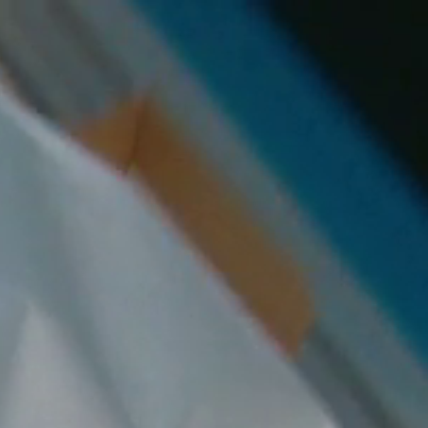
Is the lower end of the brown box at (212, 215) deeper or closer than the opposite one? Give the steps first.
Ends: lower (317, 333); upper (107, 98)
Axis, upper to lower (right, down, forward): [0.65, 0.73, -0.22]
Result: Closer.

